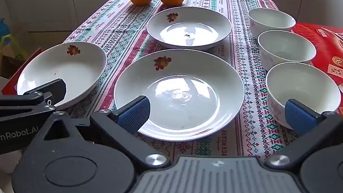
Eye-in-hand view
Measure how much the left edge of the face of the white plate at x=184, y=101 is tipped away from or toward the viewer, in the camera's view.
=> 5° away from the viewer
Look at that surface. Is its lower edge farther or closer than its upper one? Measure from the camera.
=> Closer
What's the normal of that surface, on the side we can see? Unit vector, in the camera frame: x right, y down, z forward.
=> [-0.10, -0.70, -0.70]
